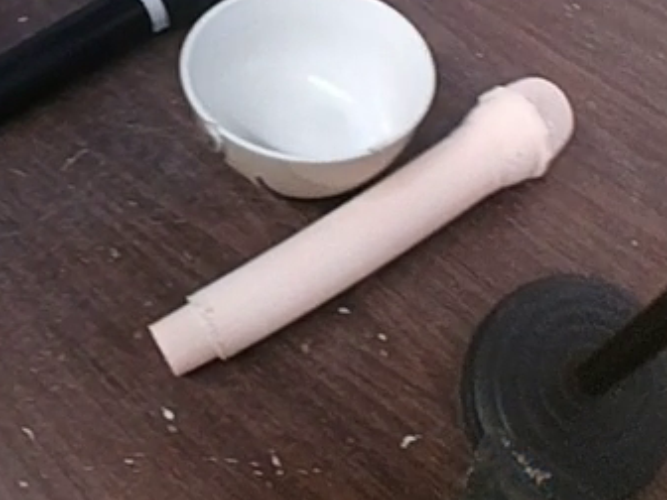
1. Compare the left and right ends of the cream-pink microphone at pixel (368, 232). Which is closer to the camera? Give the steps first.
Ends: right (565, 96); left (163, 354)
Axis, left to right (right, down, forward): (0.82, -0.50, 0.29)
Result: Left
